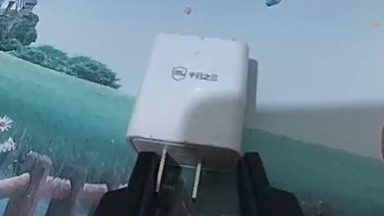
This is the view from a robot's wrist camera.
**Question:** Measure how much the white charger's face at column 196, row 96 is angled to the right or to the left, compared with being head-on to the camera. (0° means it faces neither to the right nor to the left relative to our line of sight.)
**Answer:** left by 4°

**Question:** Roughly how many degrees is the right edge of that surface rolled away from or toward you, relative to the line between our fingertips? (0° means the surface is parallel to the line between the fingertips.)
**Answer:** toward by 3°

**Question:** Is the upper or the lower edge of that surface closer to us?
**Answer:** lower

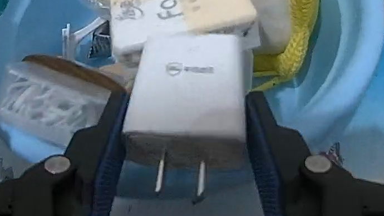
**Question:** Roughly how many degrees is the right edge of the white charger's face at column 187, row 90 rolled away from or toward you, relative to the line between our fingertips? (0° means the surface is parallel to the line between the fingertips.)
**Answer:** toward by 3°

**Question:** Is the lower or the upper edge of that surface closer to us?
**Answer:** lower

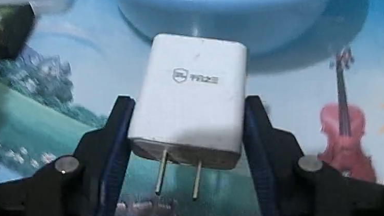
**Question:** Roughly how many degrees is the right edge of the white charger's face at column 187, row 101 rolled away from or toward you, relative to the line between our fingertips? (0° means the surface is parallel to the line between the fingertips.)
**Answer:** 0°

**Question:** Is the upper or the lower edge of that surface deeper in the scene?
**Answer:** upper

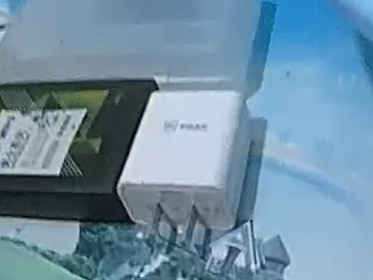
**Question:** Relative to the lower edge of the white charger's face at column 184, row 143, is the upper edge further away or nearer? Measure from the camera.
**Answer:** further away

